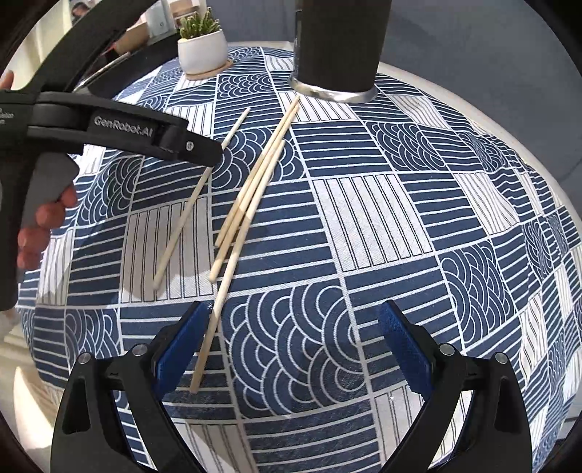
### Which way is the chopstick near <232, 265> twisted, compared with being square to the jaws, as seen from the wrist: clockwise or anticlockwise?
clockwise

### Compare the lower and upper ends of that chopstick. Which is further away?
the upper end

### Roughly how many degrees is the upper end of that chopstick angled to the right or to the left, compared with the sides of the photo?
to the right by 19 deg

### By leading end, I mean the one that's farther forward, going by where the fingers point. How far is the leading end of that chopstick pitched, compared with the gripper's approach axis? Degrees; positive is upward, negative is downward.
50

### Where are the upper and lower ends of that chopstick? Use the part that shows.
<282, 139> and <193, 393>

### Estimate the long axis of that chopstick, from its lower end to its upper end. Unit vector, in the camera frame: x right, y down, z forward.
x=0.24, y=-0.86, z=0.45

